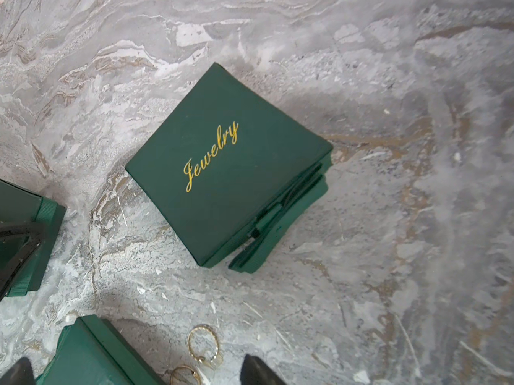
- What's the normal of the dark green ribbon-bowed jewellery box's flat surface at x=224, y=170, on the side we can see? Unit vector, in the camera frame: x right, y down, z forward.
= (-0.09, -0.30, -0.95)
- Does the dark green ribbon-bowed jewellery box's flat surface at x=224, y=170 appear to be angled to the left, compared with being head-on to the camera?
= yes
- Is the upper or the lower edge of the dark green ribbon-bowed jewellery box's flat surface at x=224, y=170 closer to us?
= the lower edge
